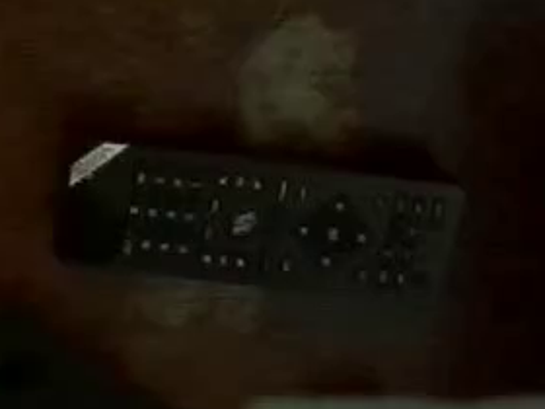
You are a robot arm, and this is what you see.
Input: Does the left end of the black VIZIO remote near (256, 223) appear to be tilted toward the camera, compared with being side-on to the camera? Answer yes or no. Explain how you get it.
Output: Ends: left (60, 199); right (461, 249)
Axis, right to left (right, down, forward): x=-0.96, y=-0.10, z=-0.25
Result: yes
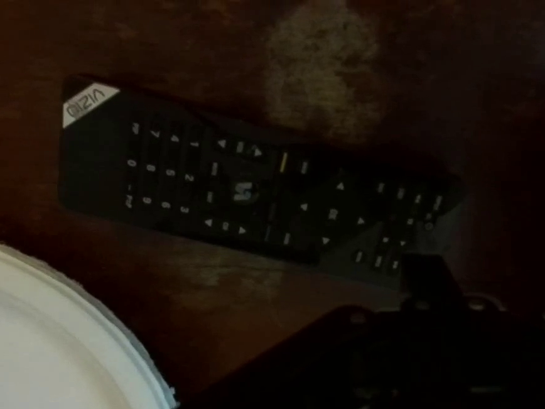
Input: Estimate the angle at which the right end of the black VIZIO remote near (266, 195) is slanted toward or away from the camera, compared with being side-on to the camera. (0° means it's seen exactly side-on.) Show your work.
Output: Ends: right (450, 247); left (52, 135)
Axis, left to right (right, down, forward): x=0.96, y=0.27, z=-0.01
Result: 2 degrees toward
